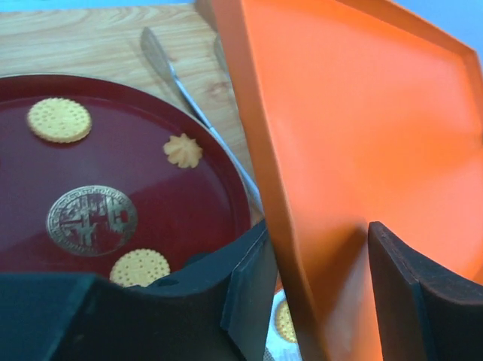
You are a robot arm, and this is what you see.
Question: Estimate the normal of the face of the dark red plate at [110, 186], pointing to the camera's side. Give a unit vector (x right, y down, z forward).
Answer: [0.36, -0.40, -0.84]

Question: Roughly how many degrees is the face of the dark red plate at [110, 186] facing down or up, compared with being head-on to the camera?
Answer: 23° up

